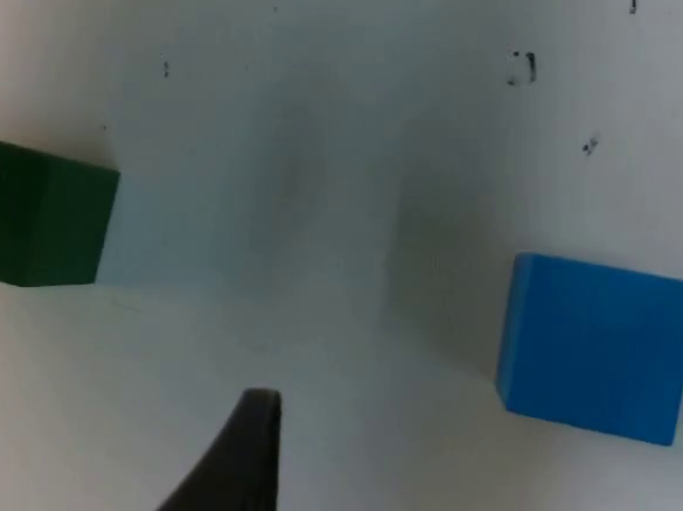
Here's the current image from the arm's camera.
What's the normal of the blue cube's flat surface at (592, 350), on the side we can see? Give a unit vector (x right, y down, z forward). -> (-0.17, -0.03, -0.99)
